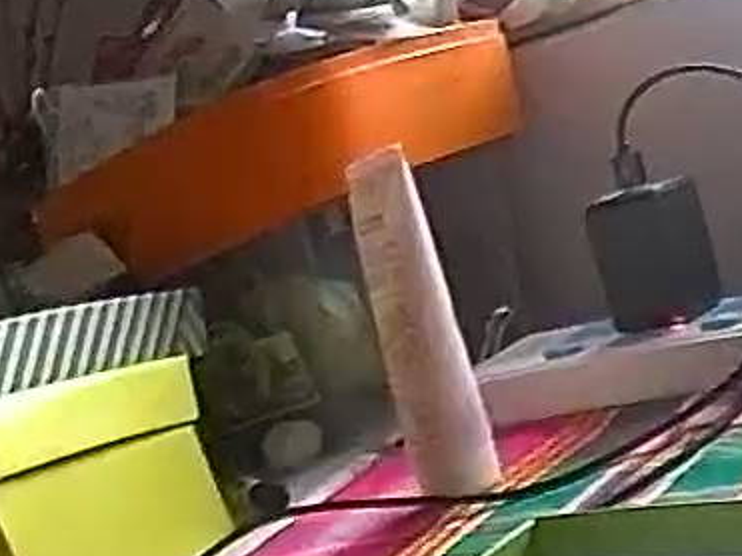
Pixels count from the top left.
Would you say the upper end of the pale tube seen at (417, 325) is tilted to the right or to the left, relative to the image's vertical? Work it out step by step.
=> Ends: upper (374, 150); lower (466, 501)
Result: Left
